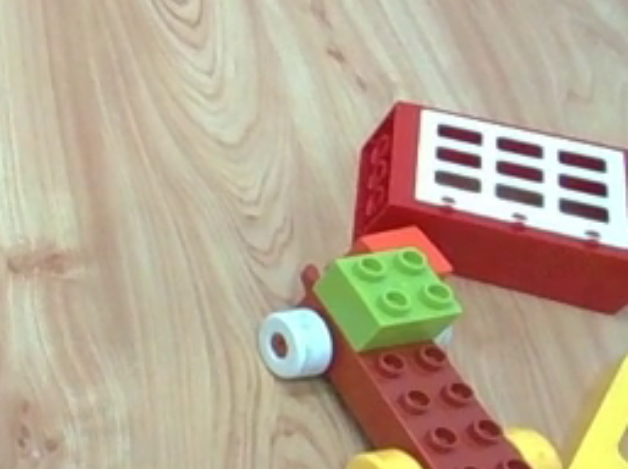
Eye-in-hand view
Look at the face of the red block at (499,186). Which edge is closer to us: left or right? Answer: Left.
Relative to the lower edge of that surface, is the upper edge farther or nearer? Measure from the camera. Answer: Farther.
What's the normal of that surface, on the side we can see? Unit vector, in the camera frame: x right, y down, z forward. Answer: (0.39, -0.60, -0.70)
